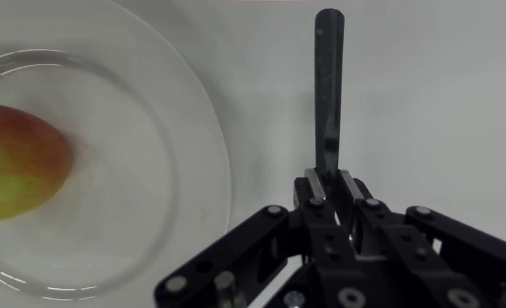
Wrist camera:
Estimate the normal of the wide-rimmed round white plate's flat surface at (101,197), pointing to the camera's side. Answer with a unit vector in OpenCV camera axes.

[-0.09, 0.13, -0.99]

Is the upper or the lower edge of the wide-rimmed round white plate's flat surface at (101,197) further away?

The lower edge

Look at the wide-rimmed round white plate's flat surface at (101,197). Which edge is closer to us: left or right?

The right edge

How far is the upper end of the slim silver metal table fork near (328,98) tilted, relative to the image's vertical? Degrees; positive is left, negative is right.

-1

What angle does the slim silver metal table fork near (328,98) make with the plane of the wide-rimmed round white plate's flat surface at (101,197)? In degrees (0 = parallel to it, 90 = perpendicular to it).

0 degrees

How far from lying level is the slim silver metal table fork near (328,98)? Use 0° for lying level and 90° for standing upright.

0 degrees

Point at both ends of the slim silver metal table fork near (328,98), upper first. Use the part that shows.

(329,8) and (326,178)

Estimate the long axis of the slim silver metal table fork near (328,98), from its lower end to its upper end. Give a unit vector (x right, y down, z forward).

[-0.01, -0.99, -0.12]

